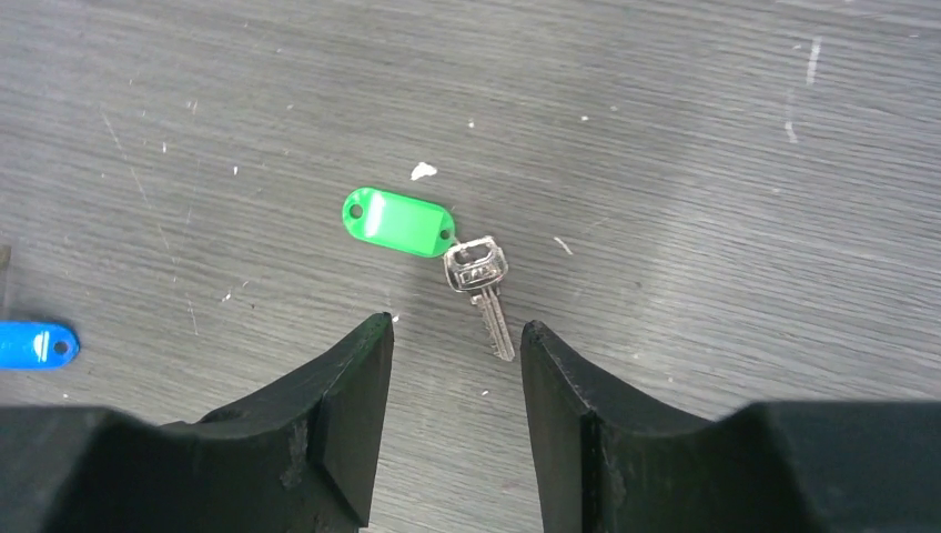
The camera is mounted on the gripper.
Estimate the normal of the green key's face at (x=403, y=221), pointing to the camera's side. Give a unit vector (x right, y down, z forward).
[-0.10, 0.06, -0.99]
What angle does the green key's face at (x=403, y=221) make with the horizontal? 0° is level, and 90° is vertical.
1 degree.
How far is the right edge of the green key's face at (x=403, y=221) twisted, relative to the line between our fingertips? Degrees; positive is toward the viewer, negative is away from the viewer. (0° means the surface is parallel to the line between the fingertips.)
7
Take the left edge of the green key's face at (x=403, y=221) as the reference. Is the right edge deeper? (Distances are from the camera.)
No.
